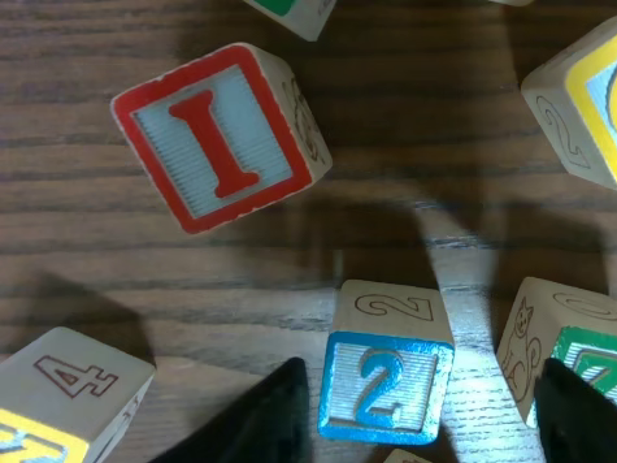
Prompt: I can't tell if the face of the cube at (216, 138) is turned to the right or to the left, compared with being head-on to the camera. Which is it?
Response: left

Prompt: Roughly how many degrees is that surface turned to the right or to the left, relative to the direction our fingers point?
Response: 3 degrees right

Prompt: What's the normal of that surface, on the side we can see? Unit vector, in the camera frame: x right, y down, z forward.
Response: x=-0.19, y=0.28, z=-0.94

